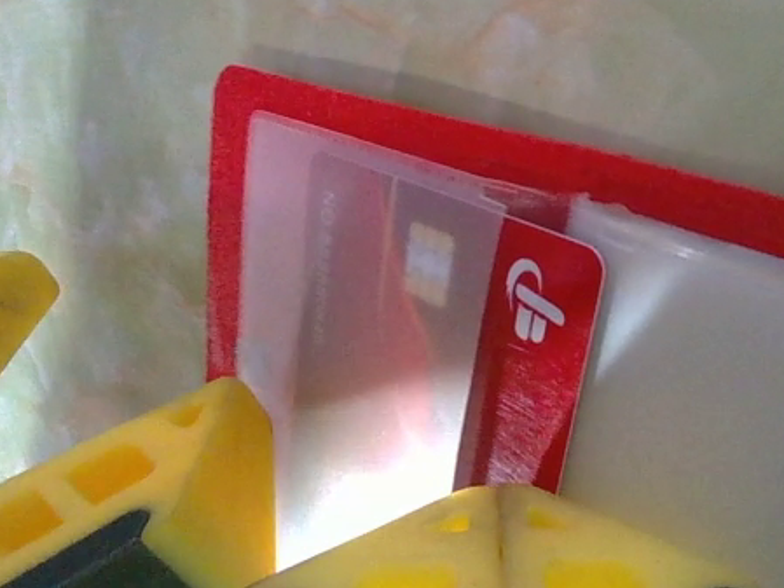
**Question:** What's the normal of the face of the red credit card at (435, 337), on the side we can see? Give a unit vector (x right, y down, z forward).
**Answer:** (-0.71, 0.20, -0.68)

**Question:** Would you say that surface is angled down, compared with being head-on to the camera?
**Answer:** Yes.

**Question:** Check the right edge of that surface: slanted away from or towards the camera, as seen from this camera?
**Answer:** Towards the camera.

